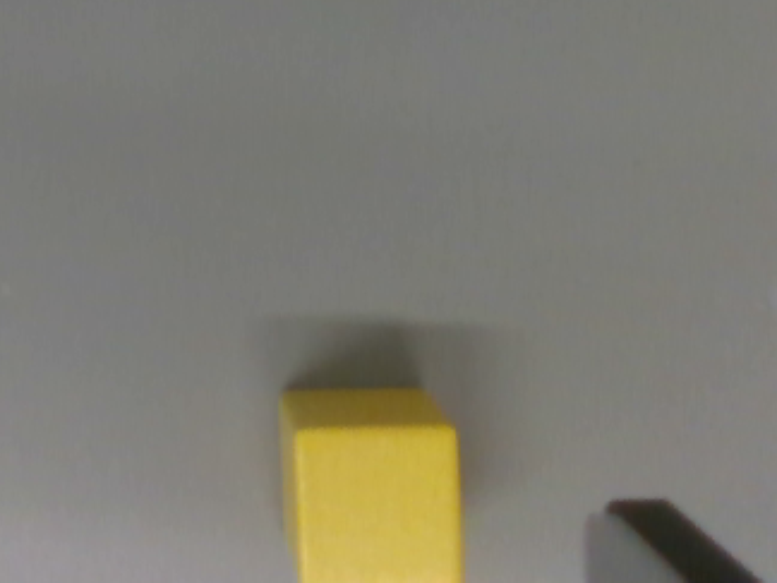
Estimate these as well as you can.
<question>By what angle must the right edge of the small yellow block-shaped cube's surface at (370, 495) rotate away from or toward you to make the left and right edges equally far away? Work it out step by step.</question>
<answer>Normal (right, down, forward): [0.19, 0.20, -0.96]
Result: turn it 11° toward me</answer>
